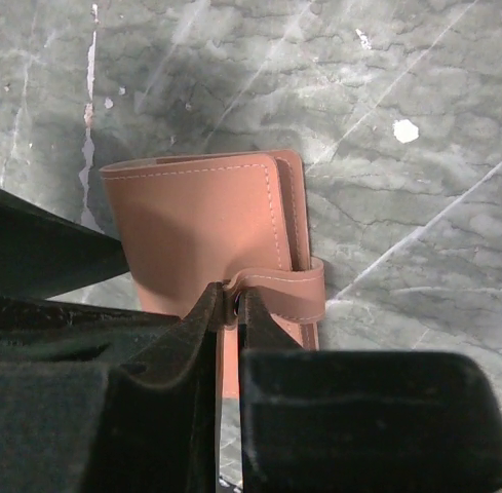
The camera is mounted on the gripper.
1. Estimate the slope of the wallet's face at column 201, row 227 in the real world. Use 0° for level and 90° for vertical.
3 degrees
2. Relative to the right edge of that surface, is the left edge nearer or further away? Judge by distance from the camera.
Further away
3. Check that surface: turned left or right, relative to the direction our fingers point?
Left
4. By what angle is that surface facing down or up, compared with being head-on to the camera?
25 degrees down
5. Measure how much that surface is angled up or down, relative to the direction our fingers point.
24 degrees up
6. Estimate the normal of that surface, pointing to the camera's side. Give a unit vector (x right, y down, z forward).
(-0.31, 0.43, -0.85)
